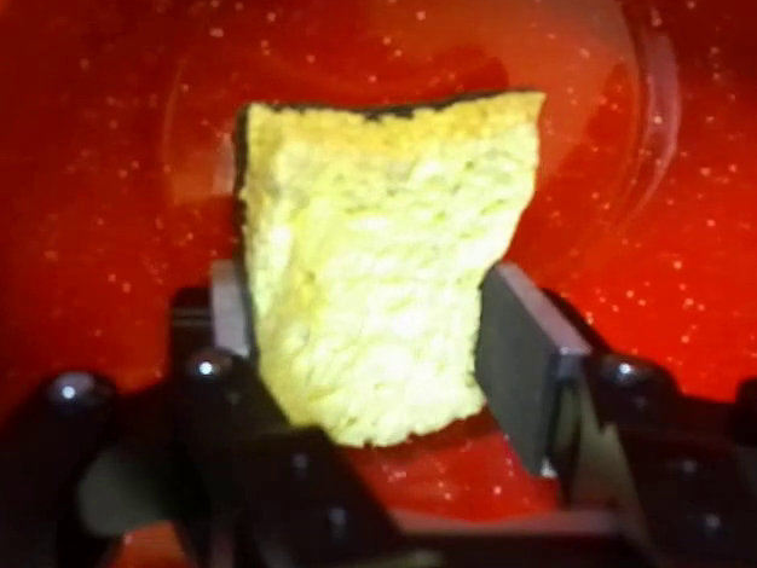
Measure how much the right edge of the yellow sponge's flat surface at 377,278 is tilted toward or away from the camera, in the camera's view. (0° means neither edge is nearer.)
20° away
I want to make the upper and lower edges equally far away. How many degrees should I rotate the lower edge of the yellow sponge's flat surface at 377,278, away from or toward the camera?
turn it 20° toward the camera
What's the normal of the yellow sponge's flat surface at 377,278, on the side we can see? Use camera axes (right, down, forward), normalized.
(0.32, 0.33, -0.89)
